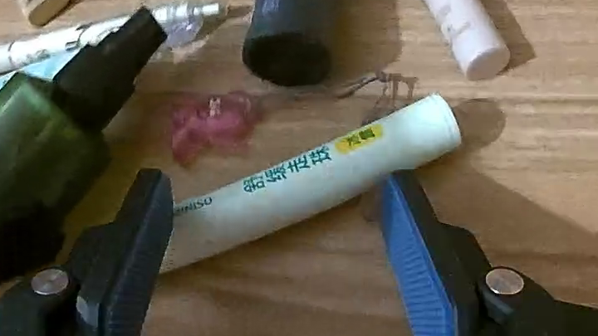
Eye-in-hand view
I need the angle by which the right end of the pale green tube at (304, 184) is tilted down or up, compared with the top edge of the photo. up by 25 degrees
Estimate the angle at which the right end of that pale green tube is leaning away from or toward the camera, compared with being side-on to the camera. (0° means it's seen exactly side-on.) 0 degrees
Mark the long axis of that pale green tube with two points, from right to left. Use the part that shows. (452, 111) and (151, 248)
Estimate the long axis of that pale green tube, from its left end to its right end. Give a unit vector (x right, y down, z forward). x=0.91, y=-0.42, z=0.00
